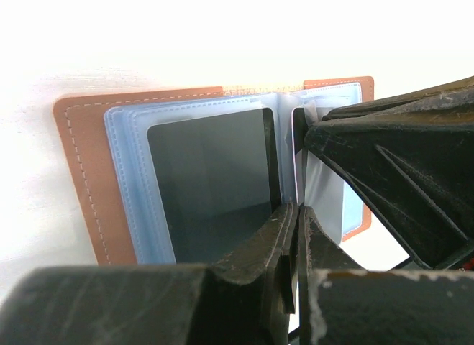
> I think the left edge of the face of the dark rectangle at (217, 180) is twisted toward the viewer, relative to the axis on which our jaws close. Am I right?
yes
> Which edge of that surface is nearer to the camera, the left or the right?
left
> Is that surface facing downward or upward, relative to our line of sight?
down
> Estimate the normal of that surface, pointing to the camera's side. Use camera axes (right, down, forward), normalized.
(0.44, 0.19, -0.88)
